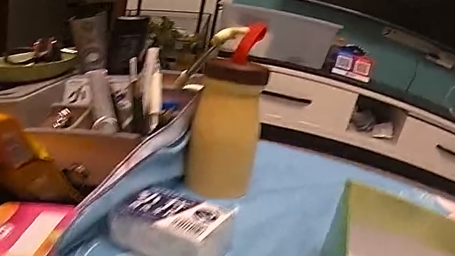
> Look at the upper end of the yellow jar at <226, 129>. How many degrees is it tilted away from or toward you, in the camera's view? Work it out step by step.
Ends: upper <238, 61>; lower <214, 199>
Axis, lower to upper (right, down, forward): [0.14, -0.96, -0.24]
Result: 15 deg toward.
